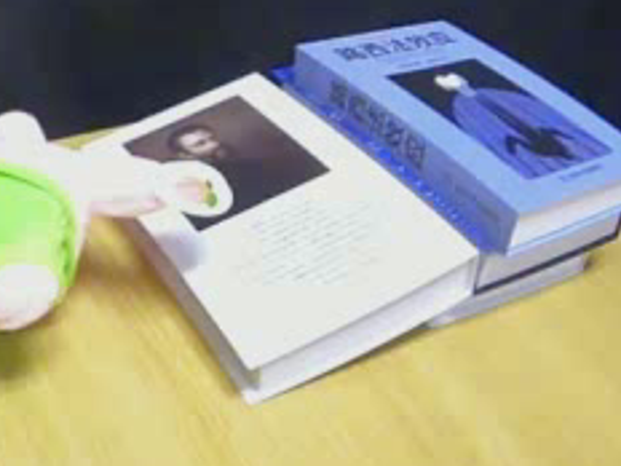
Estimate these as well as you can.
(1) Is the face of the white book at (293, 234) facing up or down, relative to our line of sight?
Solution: up
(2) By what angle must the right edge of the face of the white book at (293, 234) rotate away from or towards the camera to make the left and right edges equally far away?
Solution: turn it 5° away from the camera
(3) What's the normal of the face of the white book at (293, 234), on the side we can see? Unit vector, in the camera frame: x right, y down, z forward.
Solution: x=-0.05, y=-0.71, z=-0.70
